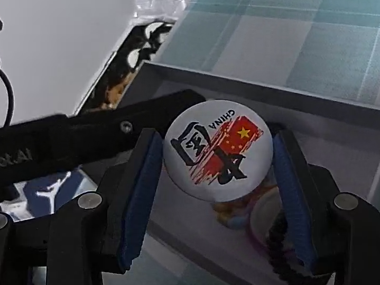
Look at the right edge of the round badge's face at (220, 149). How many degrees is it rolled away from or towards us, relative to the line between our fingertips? Towards by 1°
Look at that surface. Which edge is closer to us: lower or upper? Lower
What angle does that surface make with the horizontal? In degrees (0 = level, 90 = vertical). 30°
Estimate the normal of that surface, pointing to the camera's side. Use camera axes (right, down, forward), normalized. [-0.09, -0.33, -0.94]
